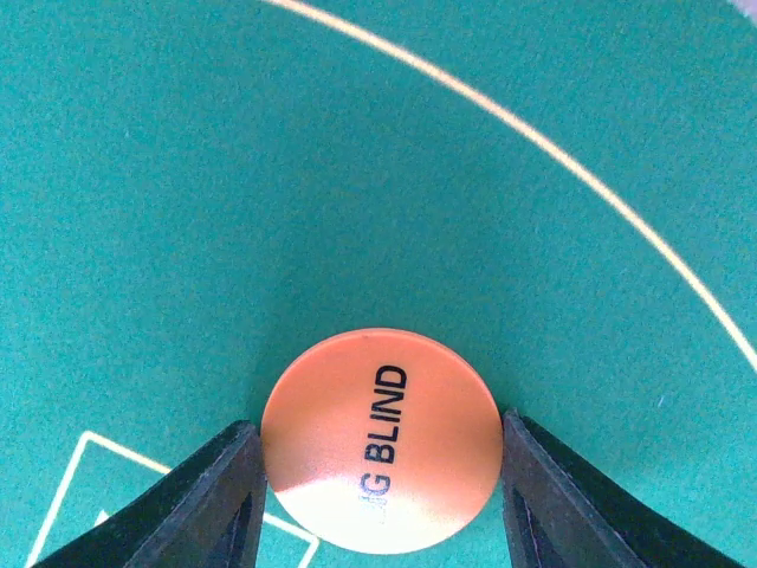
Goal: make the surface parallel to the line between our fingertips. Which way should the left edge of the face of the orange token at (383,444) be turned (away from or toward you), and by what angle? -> Turn it toward me by 1 deg.
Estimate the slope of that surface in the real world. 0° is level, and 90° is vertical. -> 3 deg.
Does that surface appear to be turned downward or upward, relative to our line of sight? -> Down.
